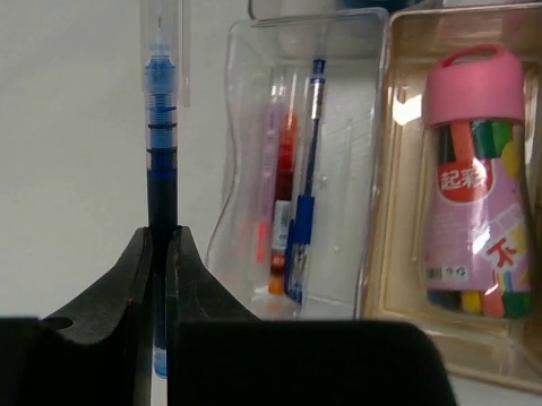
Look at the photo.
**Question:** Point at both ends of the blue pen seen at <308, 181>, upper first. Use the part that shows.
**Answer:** <322, 59> and <293, 301>

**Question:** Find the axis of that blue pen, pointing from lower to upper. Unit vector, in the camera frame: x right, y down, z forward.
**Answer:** [0.13, -0.99, 0.02]

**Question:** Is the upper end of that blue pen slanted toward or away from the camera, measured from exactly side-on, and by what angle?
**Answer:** 5° away from the camera.

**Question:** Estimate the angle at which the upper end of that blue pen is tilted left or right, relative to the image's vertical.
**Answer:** 7° right.

